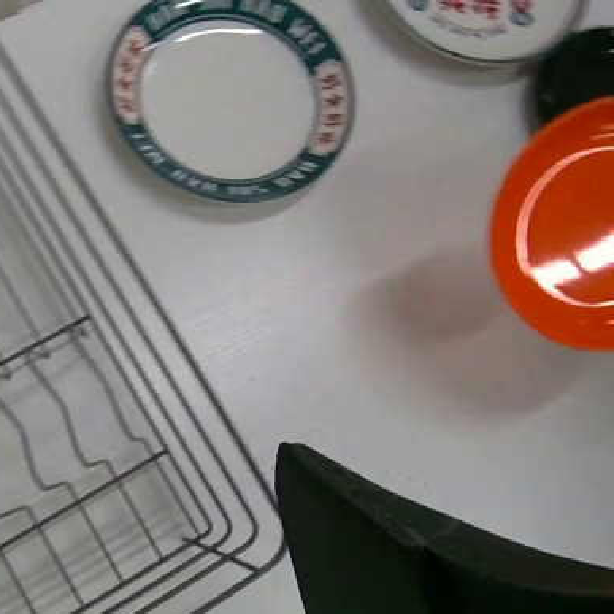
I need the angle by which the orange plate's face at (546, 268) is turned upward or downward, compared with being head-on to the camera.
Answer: Up by 5°.
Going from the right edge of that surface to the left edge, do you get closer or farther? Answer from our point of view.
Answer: Closer.
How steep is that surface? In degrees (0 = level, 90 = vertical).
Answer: 17°.
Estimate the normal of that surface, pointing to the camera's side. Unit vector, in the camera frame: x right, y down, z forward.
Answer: [0.27, -0.04, -0.96]
